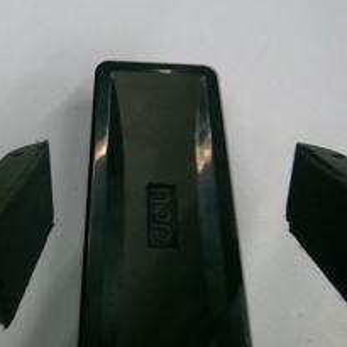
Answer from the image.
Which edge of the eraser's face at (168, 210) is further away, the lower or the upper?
The upper edge.

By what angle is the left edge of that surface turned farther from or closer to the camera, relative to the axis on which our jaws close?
Closer to the camera by 3 deg.

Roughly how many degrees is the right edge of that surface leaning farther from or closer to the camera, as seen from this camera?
Farther from the camera by 8 deg.

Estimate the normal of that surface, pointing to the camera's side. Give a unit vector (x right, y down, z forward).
x=0.14, y=-0.39, z=-0.91

